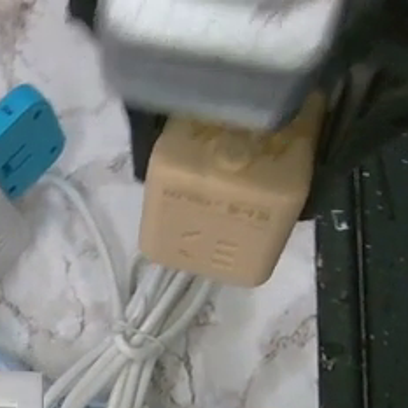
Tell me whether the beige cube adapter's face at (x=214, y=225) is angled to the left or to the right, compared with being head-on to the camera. left
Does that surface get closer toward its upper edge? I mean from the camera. yes
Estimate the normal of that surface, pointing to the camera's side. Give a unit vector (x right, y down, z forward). (-0.23, 0.69, -0.68)
